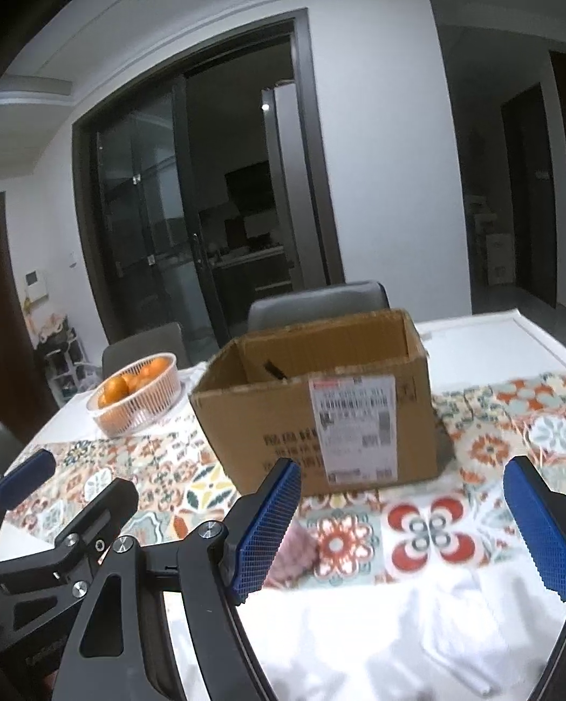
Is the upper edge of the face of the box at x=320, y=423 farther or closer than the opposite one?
Closer
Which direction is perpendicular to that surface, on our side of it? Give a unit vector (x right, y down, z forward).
[-0.21, 0.41, -0.89]
